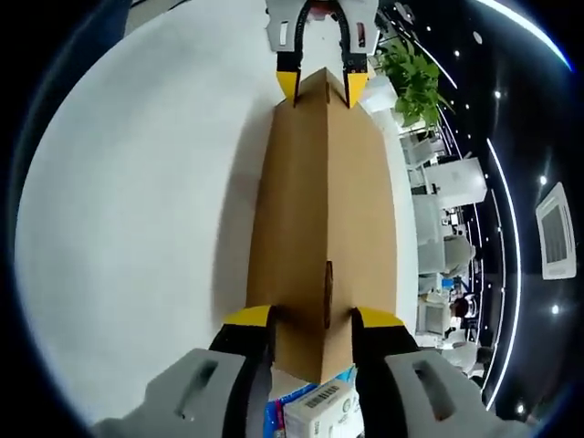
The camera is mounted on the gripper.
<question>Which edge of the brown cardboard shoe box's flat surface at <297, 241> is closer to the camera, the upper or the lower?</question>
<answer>The lower edge</answer>
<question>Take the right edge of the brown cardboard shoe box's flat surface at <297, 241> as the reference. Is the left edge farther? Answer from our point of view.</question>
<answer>Yes</answer>
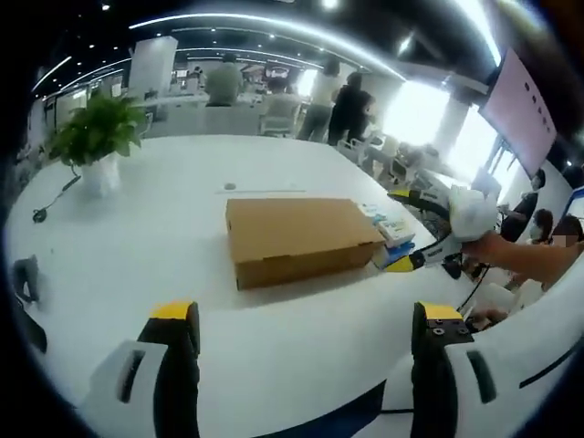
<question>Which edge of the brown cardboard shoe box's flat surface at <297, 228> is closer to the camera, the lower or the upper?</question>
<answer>The lower edge</answer>
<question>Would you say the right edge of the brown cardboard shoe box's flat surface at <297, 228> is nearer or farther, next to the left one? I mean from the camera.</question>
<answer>Farther</answer>
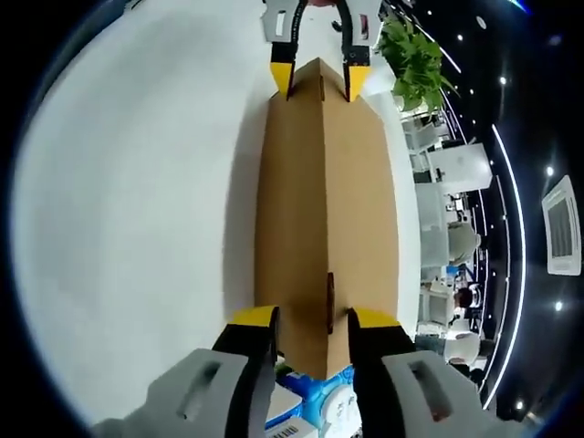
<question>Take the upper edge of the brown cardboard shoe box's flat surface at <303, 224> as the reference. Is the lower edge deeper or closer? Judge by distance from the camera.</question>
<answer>Closer</answer>
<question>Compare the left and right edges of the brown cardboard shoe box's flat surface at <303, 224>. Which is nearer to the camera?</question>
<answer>The right edge</answer>
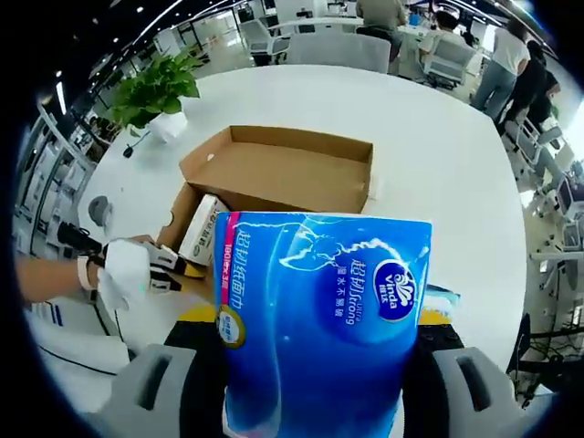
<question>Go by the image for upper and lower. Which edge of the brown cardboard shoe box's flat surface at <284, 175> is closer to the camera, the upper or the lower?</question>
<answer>The lower edge</answer>
